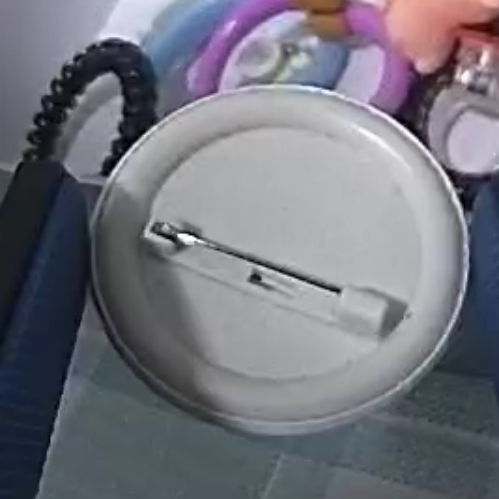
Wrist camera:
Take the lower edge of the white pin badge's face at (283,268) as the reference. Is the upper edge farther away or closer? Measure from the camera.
farther away

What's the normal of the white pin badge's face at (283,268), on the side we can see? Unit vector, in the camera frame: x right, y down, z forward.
[-0.02, -0.32, -0.95]

